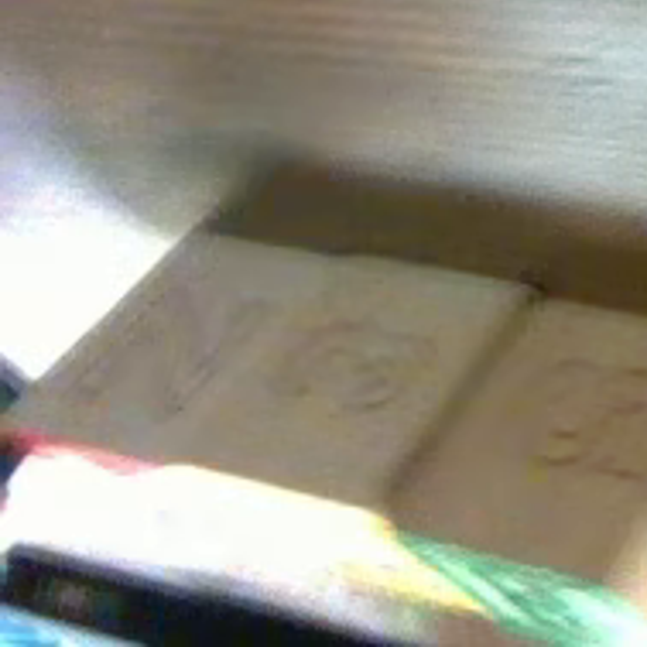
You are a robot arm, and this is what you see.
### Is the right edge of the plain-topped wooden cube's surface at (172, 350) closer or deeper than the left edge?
closer

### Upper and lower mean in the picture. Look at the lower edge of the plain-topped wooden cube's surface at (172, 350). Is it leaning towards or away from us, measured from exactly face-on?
towards

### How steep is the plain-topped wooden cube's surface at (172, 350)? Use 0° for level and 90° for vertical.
84°

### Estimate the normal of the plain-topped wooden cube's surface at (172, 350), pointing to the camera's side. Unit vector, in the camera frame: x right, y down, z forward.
x=-0.60, y=-0.50, z=-0.62

